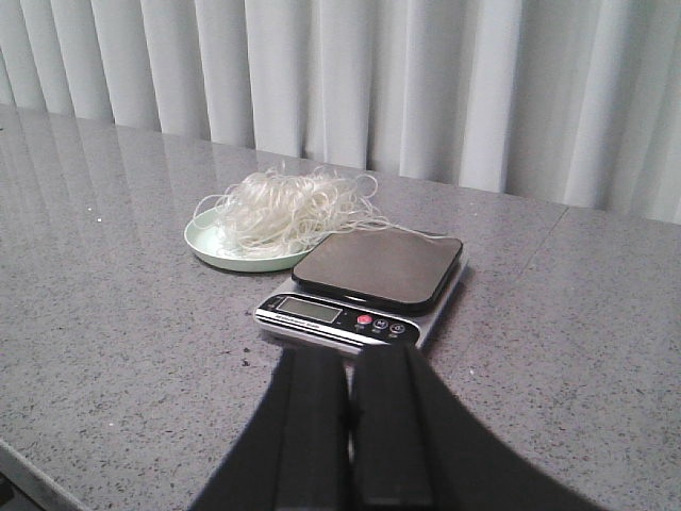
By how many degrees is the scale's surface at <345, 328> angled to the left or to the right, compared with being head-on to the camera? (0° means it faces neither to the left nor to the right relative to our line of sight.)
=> 3° left
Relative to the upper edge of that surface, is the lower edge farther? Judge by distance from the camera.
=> no
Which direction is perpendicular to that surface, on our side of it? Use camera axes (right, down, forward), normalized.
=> x=-0.04, y=-0.83, z=-0.55
